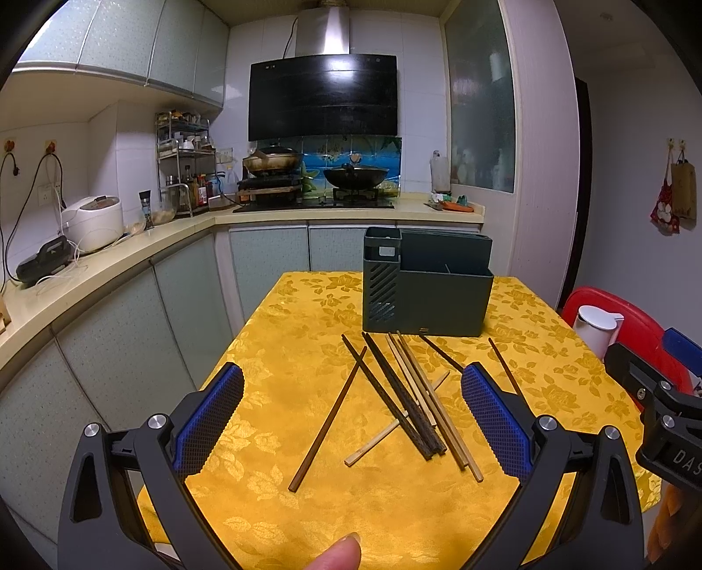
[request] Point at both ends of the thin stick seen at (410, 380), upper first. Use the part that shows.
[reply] (386, 335) and (435, 426)
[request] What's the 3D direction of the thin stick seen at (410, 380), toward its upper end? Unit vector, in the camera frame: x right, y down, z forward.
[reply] [-0.16, -0.34, 0.93]
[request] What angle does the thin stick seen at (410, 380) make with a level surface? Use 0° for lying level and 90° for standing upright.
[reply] 3°
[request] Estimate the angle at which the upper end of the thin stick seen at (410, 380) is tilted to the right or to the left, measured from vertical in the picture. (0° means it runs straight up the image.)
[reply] 28° to the left
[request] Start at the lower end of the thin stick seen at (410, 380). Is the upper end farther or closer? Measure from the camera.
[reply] farther
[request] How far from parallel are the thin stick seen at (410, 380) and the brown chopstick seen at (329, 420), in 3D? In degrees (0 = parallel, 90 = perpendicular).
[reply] 27°
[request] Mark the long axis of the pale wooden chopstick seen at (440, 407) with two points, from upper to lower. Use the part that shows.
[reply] (397, 333) and (481, 481)
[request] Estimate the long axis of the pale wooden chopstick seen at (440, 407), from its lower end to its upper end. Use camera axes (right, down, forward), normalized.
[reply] [-0.18, -0.39, 0.91]
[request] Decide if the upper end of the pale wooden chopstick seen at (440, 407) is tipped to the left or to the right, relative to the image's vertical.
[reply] to the left
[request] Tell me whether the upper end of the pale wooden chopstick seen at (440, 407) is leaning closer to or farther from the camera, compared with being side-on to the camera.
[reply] farther from the camera
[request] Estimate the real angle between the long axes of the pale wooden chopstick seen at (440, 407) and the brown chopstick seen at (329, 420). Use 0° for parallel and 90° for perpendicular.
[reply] 28°
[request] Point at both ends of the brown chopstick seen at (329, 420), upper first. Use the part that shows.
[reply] (365, 347) and (291, 491)
